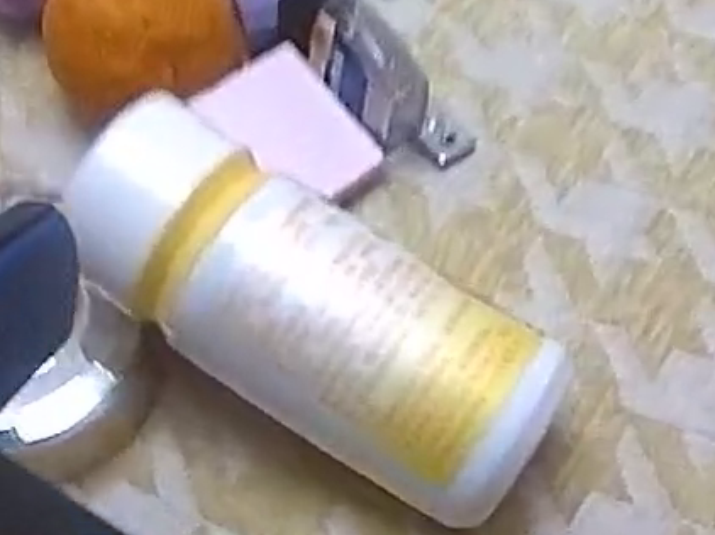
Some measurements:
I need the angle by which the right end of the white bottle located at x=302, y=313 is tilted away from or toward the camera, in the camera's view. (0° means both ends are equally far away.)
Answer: 8 degrees toward
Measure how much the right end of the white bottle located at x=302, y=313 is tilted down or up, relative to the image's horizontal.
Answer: 33 degrees down
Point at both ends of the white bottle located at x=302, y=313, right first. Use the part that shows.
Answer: x=532, y=454 and x=79, y=161
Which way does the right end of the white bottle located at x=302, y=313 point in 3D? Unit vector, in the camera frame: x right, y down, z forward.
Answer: [0.84, 0.53, -0.11]
